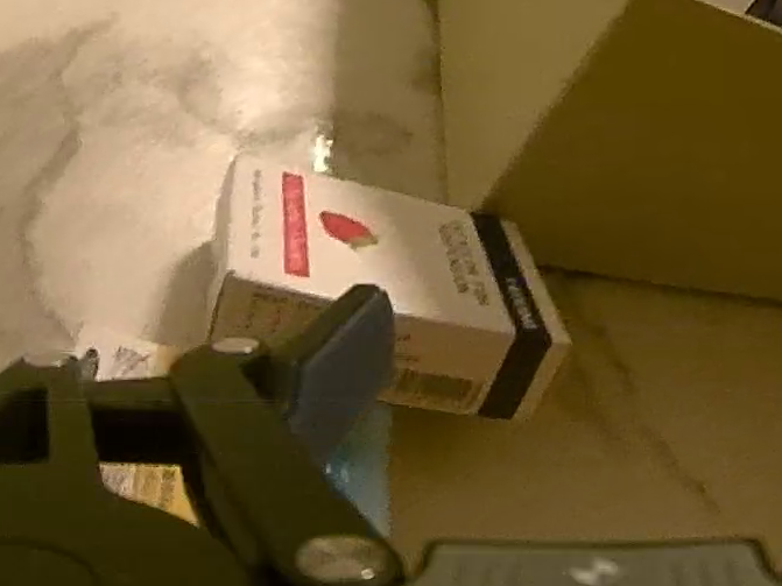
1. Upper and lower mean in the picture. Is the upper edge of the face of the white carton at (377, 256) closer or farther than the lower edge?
Farther
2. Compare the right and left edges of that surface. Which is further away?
Right
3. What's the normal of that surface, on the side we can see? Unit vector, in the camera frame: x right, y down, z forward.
(0.33, -0.78, -0.54)
